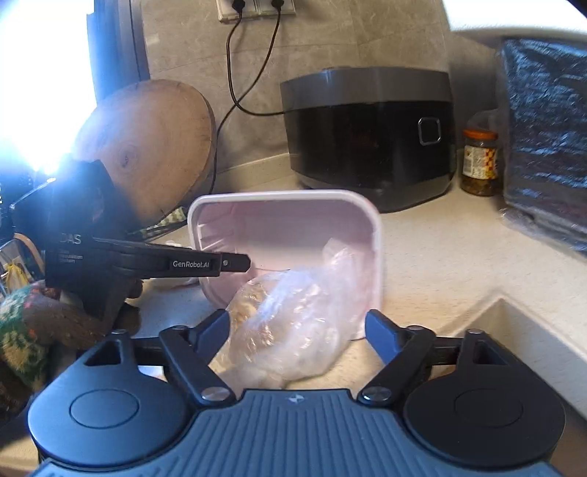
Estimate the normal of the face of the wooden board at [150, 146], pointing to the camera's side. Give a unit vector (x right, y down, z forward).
x=0.09, y=0.12, z=-0.99
